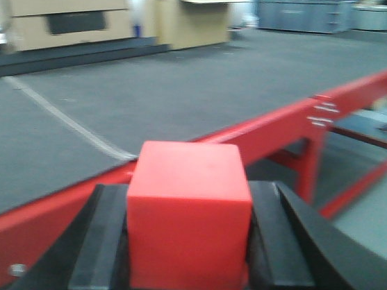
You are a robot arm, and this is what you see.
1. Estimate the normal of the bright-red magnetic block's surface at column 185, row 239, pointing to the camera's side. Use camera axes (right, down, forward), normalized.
x=0.05, y=0.45, z=-0.89
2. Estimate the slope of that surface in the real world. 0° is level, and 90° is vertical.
90°
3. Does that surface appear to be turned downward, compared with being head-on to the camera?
yes
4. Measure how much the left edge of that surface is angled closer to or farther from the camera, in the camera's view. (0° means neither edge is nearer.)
closer by 2°
